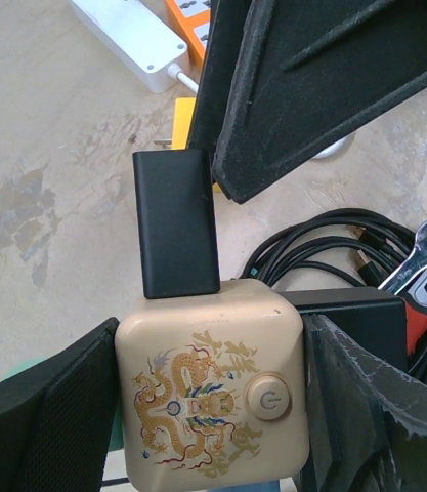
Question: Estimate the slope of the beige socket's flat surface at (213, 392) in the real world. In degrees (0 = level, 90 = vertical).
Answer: 26 degrees

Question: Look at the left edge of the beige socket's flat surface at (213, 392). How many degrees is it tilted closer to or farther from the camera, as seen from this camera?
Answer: 2 degrees closer to the camera

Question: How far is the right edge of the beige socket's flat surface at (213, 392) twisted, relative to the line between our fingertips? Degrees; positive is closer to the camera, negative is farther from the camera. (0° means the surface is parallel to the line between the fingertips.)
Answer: -5

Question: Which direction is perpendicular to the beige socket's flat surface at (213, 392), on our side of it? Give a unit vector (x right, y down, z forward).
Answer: [0.03, 0.04, -1.00]

